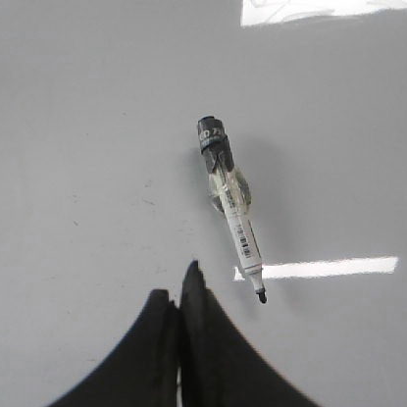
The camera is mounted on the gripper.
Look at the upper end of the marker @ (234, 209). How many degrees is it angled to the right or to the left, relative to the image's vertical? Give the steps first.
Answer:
Ends: upper (204, 117); lower (264, 302)
Result: 18 deg left
